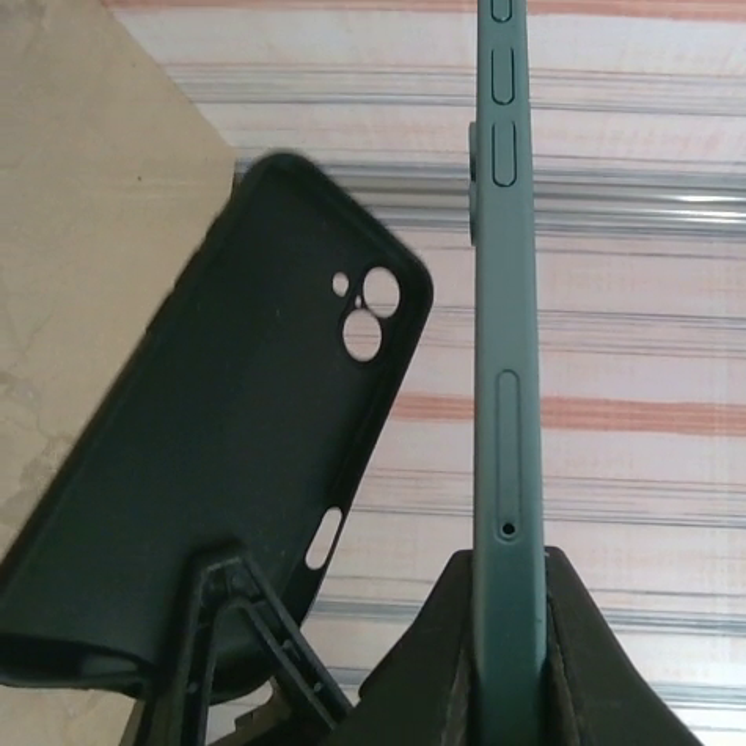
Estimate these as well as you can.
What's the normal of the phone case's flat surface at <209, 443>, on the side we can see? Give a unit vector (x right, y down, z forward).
[0.63, 0.02, -0.78]
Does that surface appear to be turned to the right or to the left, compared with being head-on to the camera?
Right.
